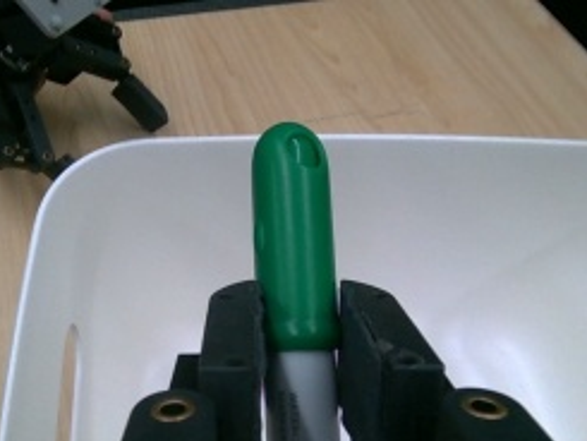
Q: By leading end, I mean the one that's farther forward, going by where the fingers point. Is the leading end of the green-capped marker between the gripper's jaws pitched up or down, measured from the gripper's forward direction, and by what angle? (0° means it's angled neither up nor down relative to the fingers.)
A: 63 degrees up.
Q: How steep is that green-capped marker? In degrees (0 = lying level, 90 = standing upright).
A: 21 degrees.
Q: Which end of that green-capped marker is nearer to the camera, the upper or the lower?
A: Lower.
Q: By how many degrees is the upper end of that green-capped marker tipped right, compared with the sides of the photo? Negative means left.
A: -3
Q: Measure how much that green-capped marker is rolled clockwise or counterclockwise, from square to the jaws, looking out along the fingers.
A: 3 degrees counterclockwise.
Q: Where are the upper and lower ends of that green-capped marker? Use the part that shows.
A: 288,122 and 301,350
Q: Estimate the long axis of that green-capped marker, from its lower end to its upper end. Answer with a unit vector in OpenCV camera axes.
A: x=-0.06, y=-0.96, z=0.28
